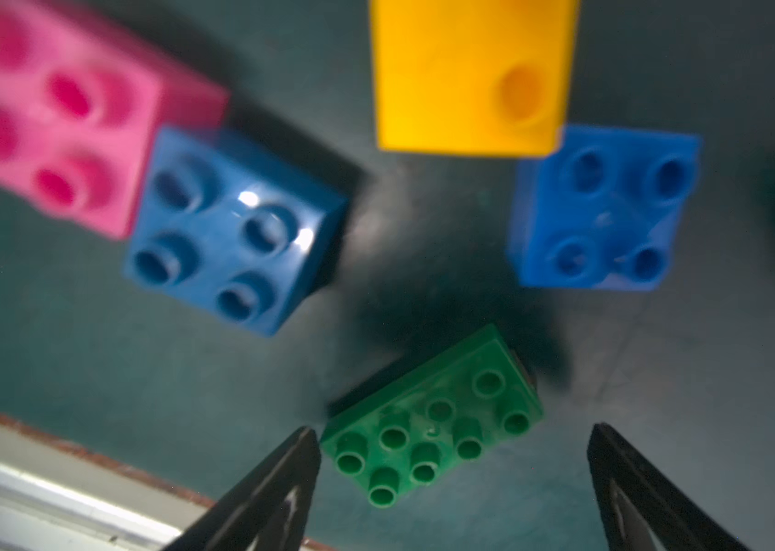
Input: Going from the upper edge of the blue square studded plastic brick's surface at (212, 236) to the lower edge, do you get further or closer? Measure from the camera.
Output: further
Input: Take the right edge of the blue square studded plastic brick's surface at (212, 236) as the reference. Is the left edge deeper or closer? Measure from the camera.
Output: deeper
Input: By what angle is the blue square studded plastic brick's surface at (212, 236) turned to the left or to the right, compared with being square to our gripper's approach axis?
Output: 6° right
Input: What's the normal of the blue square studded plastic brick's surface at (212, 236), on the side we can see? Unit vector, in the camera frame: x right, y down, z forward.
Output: (-0.08, 0.35, -0.93)
